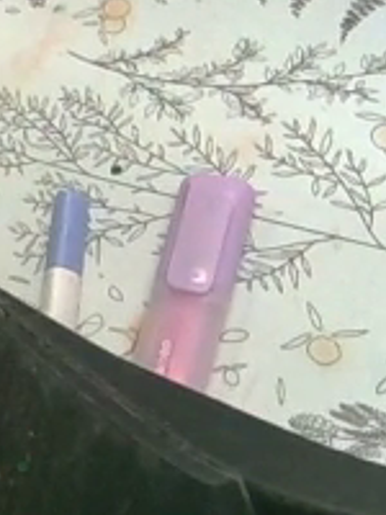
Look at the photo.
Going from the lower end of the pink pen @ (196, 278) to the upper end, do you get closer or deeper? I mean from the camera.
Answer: deeper
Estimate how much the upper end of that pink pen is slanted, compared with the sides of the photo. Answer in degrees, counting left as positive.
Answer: -15
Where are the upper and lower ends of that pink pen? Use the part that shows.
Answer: (223, 175) and (169, 381)
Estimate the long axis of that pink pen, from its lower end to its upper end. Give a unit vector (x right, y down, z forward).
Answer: [0.24, -0.95, 0.21]
